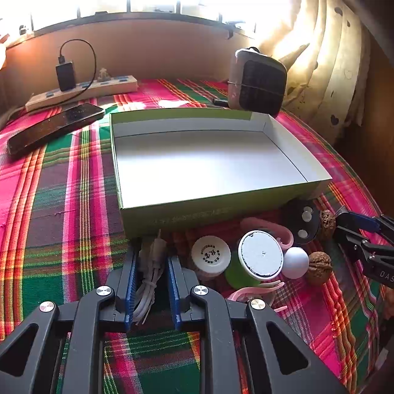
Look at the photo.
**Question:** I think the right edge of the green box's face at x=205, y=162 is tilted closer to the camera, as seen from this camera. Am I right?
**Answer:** No

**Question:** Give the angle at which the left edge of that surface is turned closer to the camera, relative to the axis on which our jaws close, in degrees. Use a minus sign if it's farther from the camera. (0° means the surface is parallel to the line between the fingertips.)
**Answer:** 0

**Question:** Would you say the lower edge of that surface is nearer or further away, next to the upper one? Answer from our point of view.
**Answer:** Nearer

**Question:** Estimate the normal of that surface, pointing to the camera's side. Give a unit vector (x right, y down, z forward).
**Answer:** x=0.20, y=-0.64, z=-0.74

